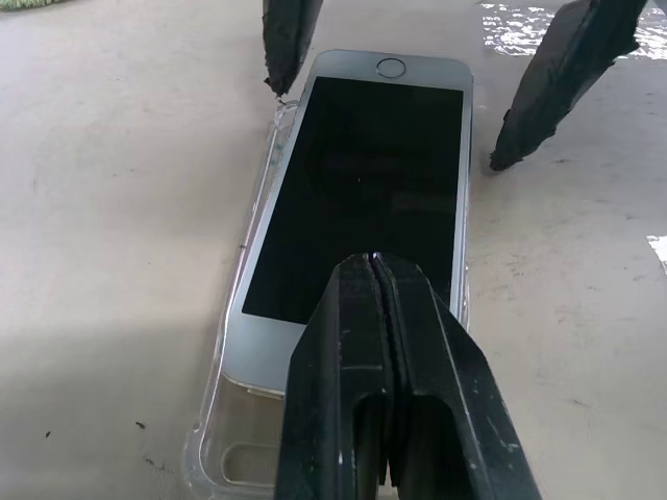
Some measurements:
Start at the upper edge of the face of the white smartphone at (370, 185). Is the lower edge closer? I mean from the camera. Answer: yes
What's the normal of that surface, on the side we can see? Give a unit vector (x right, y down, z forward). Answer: [-0.01, -0.48, -0.87]
